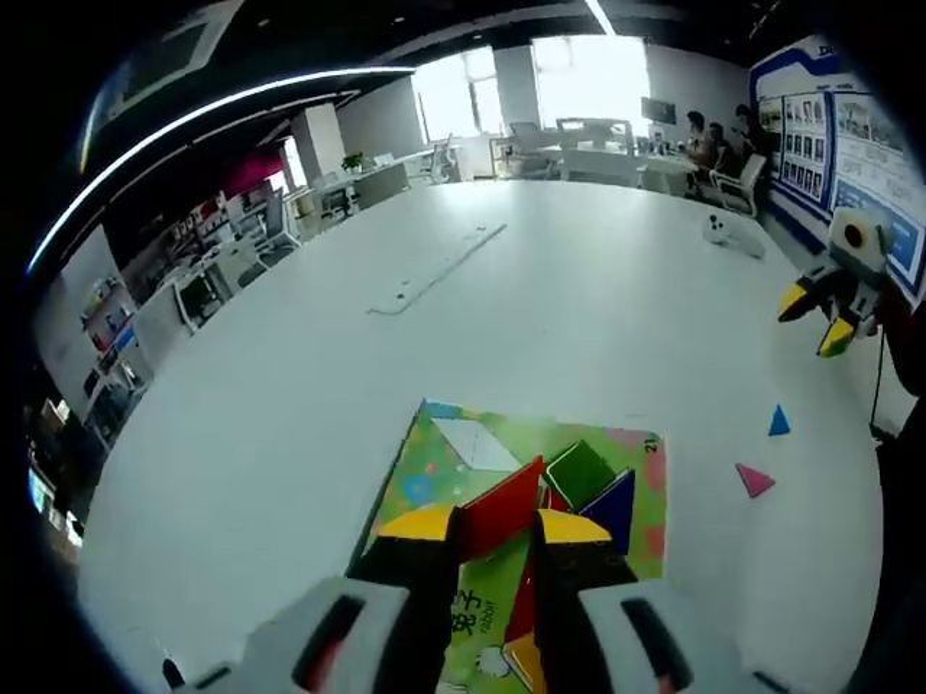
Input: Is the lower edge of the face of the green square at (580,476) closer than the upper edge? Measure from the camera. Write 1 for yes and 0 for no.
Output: 1
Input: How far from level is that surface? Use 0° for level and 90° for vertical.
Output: 0 deg
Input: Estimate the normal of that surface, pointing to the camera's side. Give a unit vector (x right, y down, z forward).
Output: x=-0.19, y=-0.74, z=-0.65
